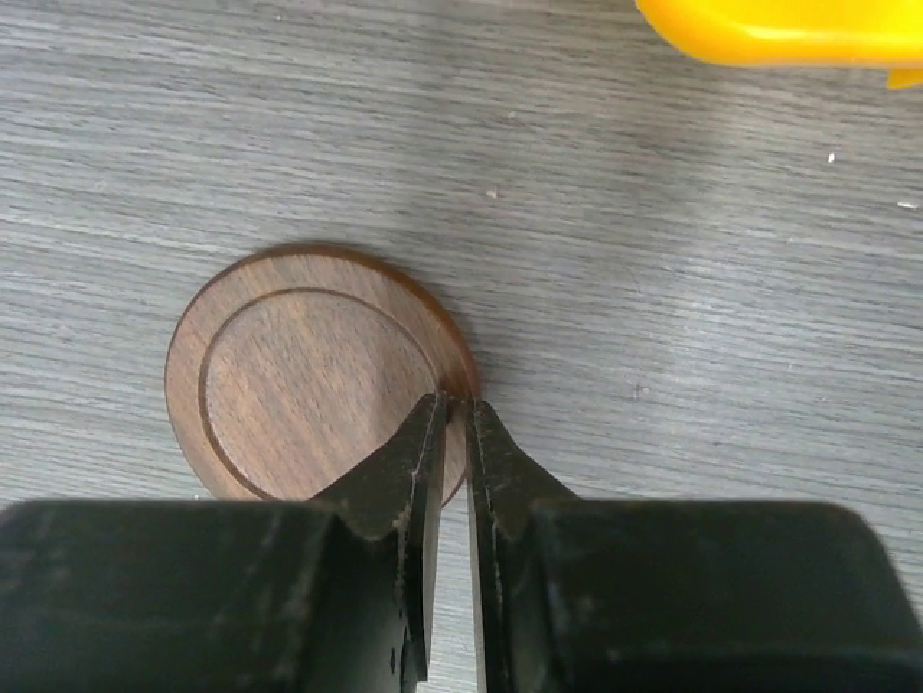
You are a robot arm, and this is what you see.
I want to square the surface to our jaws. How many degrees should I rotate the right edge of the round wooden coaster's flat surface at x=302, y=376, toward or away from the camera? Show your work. Normal (right, down, forward): [-0.07, 0.31, -0.95]
Line between the fingertips: [1.00, 0.01, 0.00]
Result: Turn it away from the camera by 4 degrees.
